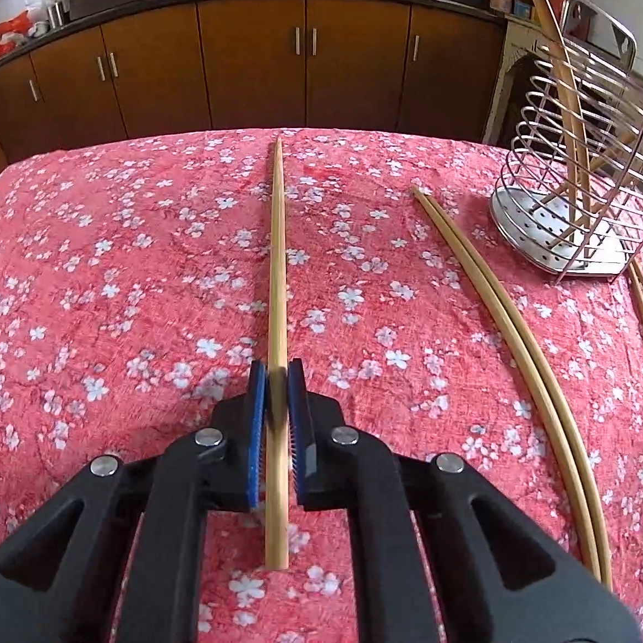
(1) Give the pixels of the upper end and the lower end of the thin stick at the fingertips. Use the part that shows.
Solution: x=278, y=137 and x=277, y=570
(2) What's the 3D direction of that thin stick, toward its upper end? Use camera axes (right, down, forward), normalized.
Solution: x=-0.07, y=-0.84, z=0.54
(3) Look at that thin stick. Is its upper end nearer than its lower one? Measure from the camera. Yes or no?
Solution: No
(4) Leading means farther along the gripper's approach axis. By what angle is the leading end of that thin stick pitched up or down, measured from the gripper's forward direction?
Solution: Up by 36°
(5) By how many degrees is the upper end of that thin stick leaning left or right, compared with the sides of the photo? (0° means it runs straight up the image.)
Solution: 0°
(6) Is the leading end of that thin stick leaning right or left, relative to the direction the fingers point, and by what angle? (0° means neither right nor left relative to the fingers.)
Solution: 0°
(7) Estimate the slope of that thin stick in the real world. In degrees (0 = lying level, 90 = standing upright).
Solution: 0°
